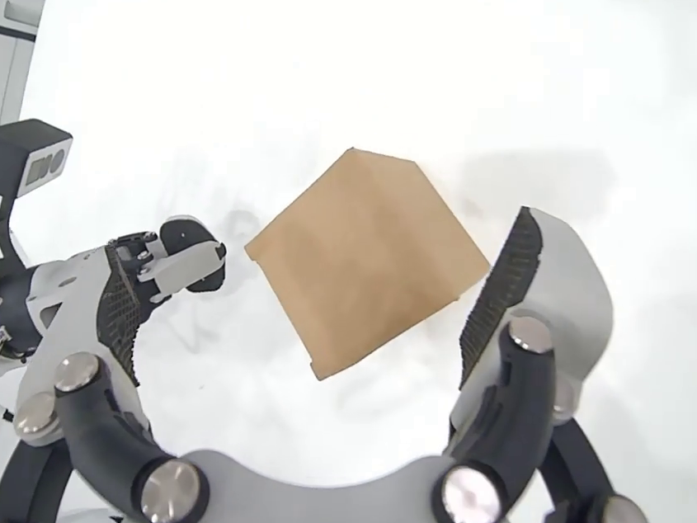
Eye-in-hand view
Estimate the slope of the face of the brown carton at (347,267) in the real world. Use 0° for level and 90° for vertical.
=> 3°.
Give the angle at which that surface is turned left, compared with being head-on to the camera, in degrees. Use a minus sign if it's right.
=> 31
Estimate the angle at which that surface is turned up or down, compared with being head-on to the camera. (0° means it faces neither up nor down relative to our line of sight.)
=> 7° down.
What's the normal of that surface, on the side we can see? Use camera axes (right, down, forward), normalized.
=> [-0.51, 0.09, -0.86]
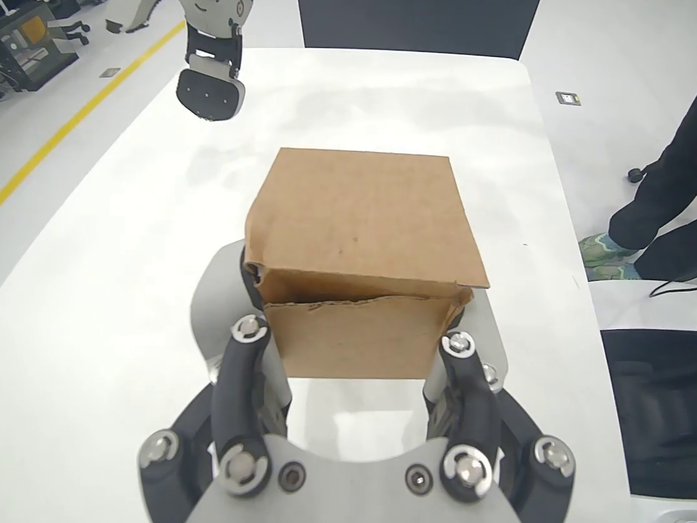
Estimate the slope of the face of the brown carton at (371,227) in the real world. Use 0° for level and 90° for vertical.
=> 10°.
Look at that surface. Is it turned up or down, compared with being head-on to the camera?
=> Up.
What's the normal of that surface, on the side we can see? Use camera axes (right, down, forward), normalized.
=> [0.01, -0.68, -0.74]
